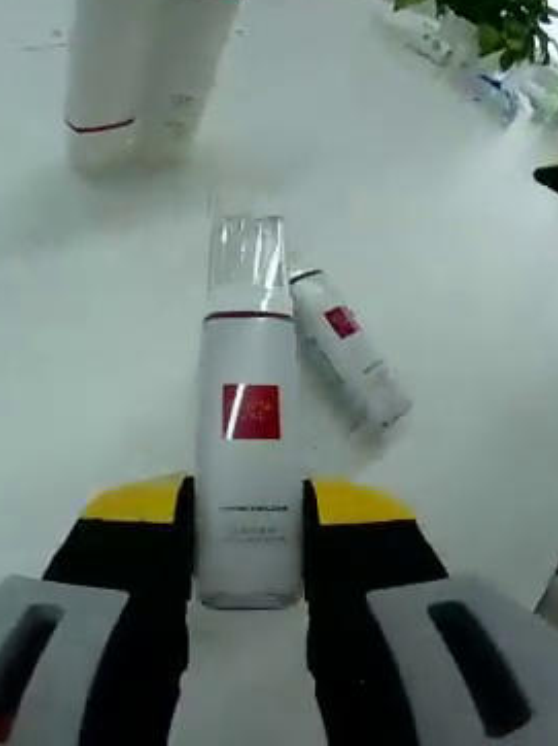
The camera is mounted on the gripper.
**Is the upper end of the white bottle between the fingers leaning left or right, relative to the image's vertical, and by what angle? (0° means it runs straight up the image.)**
left by 1 deg

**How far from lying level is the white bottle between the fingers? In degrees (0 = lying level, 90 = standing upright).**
3 deg

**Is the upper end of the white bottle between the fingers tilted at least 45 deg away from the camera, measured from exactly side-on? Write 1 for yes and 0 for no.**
0

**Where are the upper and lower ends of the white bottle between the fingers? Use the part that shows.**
<245, 217> and <249, 609>

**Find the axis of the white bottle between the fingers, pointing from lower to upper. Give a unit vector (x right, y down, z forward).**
x=-0.05, y=-0.92, z=0.39

